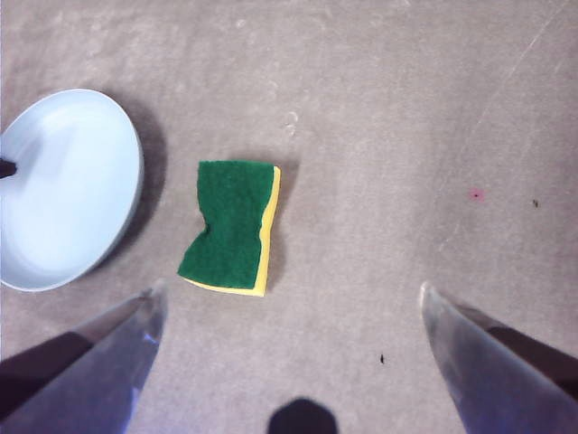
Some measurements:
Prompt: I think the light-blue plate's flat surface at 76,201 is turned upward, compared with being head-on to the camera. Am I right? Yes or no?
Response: Yes

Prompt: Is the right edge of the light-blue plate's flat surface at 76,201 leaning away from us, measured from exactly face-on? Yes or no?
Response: No

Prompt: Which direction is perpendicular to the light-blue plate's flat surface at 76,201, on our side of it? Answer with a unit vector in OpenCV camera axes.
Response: (-0.30, -0.25, -0.92)

